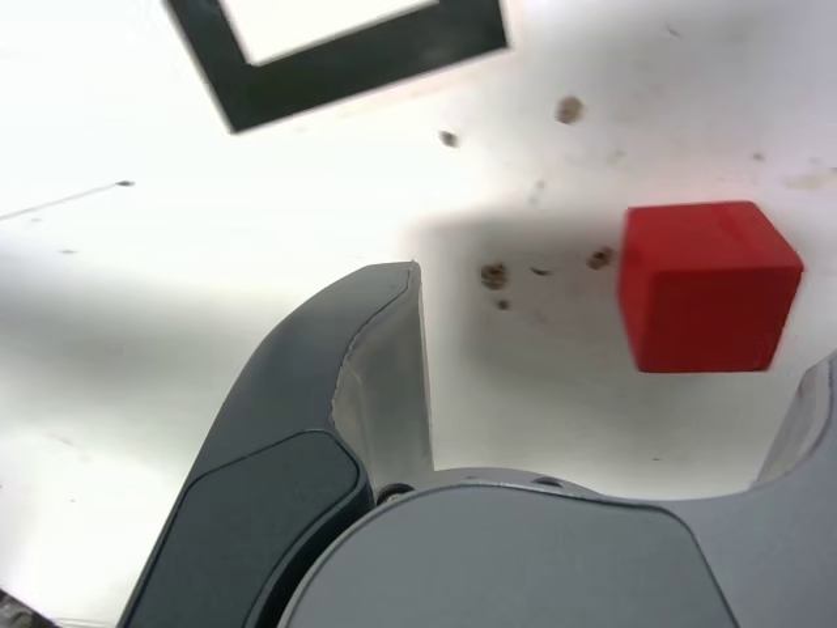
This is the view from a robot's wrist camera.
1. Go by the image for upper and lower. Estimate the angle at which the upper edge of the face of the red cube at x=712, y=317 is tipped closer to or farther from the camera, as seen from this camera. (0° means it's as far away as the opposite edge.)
37 deg closer to the camera.
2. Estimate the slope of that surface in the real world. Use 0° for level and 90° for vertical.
5 deg.
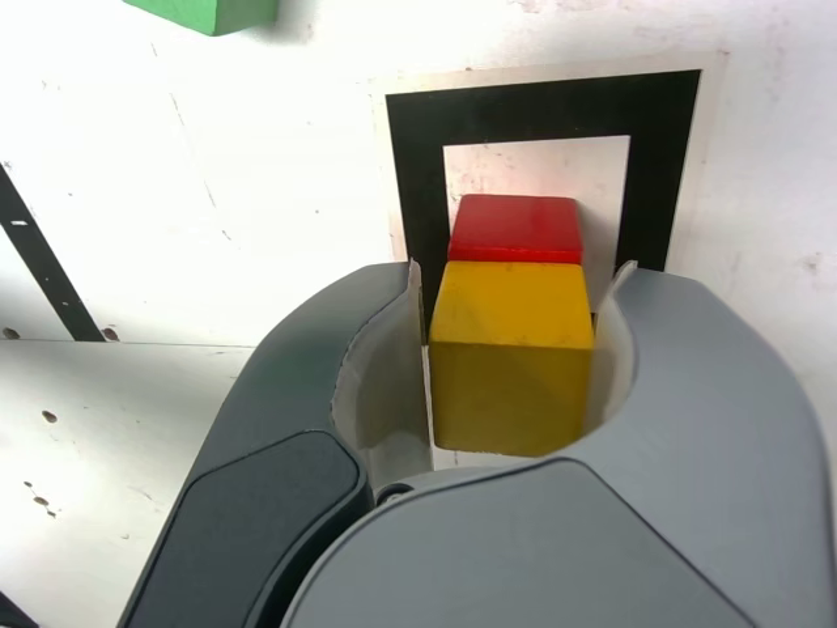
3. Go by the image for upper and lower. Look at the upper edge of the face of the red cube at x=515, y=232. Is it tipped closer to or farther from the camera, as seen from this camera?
Farther from the camera.
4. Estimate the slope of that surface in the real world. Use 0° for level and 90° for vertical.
90 deg.
